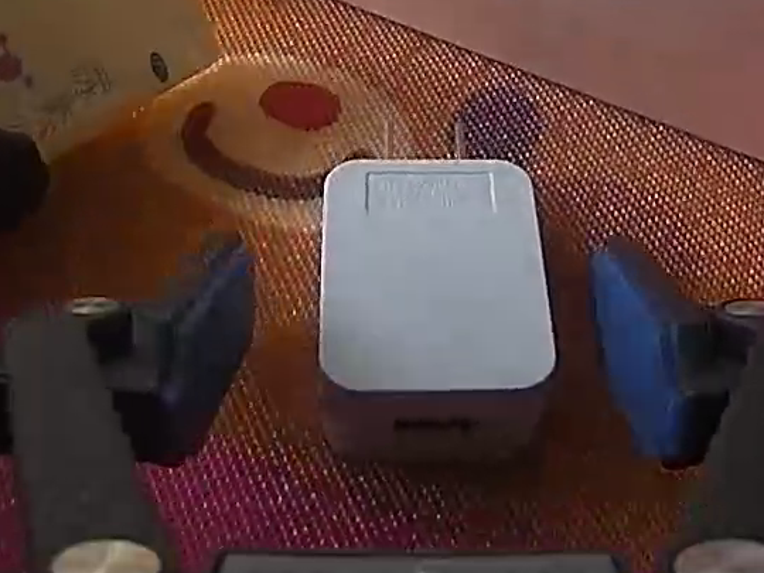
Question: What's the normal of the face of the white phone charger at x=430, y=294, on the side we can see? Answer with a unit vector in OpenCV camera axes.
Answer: x=-0.02, y=-0.58, z=-0.81

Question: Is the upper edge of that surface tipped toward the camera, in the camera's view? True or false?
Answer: false

